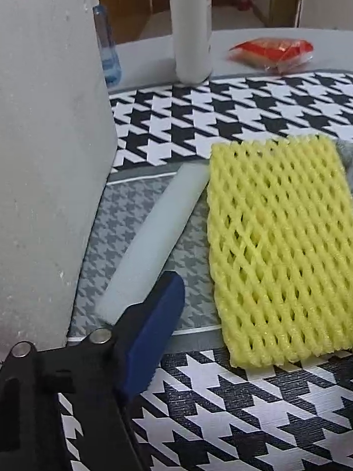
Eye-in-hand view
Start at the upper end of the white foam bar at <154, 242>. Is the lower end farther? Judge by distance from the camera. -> No.
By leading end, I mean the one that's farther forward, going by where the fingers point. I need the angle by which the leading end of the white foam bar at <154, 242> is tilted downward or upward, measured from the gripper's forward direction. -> 32 degrees up.
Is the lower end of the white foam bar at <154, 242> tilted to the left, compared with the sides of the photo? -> Yes.
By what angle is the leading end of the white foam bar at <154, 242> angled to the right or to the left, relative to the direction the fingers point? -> 18 degrees right.
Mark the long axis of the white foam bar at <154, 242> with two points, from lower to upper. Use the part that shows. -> <109, 323> and <203, 162>
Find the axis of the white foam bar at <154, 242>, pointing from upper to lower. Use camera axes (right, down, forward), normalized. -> (-0.45, 0.78, -0.44)
